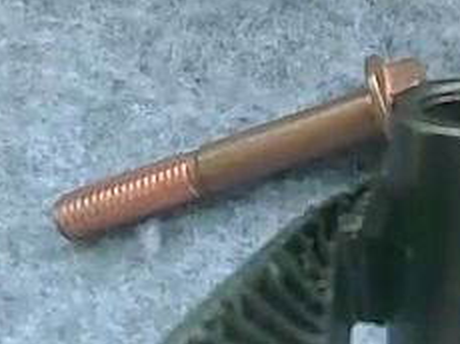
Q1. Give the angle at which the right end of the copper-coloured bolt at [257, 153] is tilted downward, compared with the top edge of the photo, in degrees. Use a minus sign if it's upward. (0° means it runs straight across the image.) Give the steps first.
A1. Ends: right [431, 86]; left [58, 229]
Result: -21

